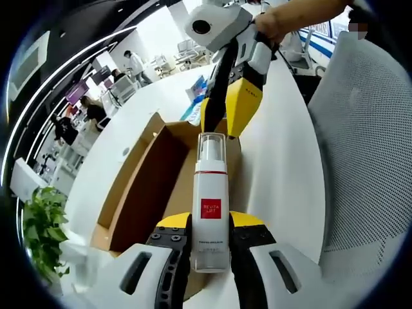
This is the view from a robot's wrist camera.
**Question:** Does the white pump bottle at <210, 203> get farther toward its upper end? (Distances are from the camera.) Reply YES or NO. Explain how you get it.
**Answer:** Ends: upper <209, 133>; lower <211, 272>
Axis, lower to upper (right, down, forward): x=0.00, y=-0.85, z=0.53
Result: YES

